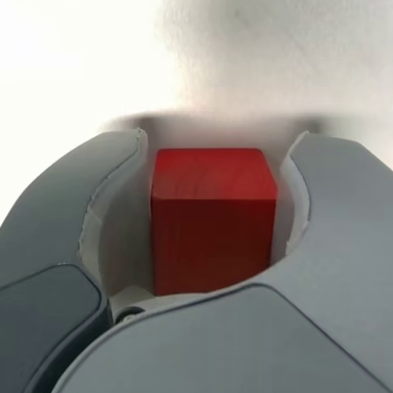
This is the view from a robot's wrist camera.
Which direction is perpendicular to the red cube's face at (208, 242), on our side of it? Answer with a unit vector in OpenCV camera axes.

(0.07, 0.42, -0.91)

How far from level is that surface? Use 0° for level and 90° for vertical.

7 degrees

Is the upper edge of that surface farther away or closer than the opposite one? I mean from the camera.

Closer

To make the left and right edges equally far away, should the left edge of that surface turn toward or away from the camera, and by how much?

Turn it 6 degrees away from the camera

